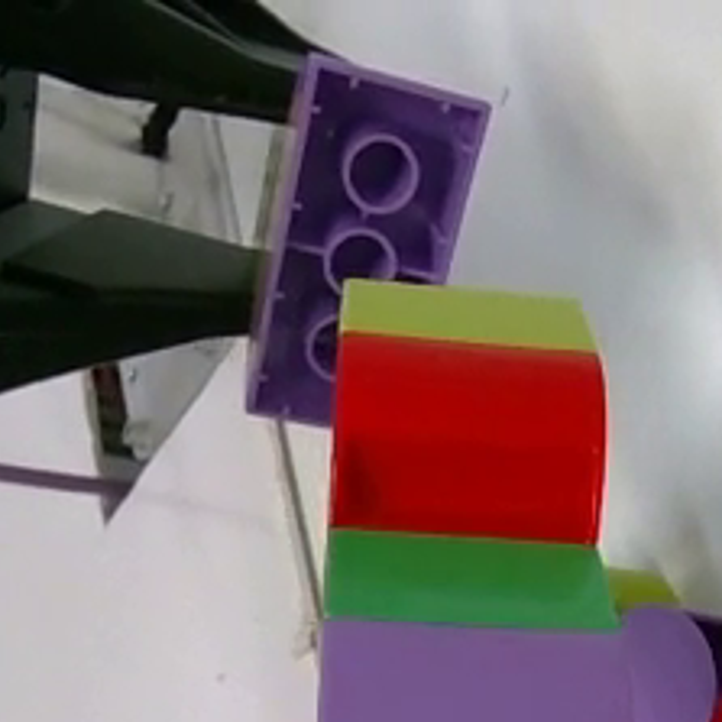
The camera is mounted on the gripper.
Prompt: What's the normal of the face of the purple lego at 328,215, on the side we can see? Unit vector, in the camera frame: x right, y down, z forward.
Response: x=0.16, y=0.38, z=-0.91

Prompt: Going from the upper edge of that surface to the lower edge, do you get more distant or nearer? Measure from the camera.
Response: More distant.

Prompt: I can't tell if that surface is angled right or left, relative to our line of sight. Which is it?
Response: Right.

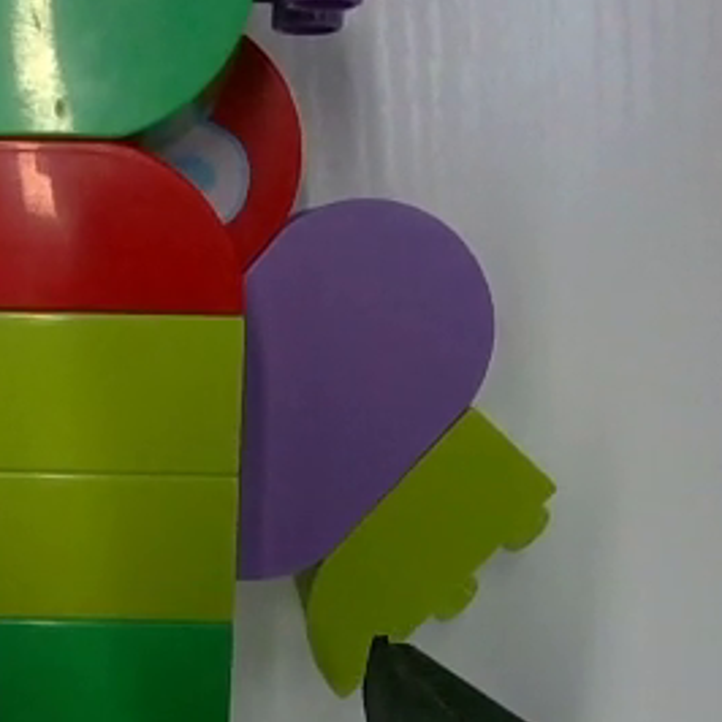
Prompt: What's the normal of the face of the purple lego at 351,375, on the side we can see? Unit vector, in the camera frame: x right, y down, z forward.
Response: x=0.16, y=0.10, z=-0.98

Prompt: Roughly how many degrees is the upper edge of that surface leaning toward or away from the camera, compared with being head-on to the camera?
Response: 7° toward.

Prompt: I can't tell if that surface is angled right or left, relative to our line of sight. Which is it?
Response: Right.

